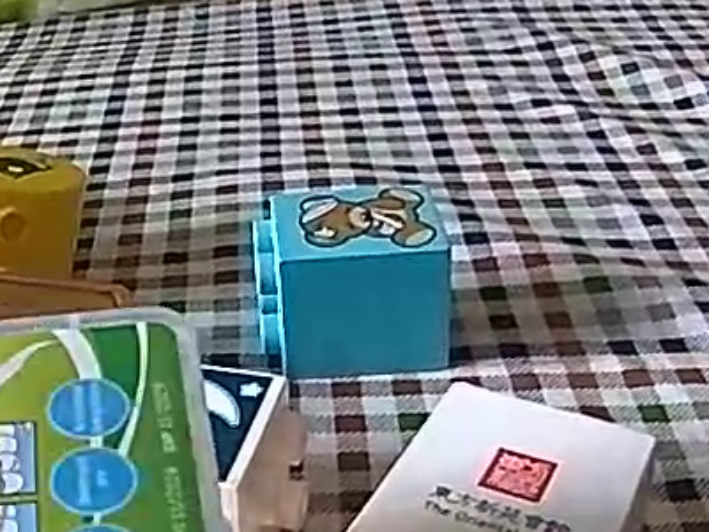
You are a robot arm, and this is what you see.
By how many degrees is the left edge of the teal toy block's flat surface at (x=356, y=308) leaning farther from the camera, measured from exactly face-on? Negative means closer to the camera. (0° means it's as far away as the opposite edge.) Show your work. Normal (right, down, forward): x=0.11, y=0.45, z=-0.88
Result: -7
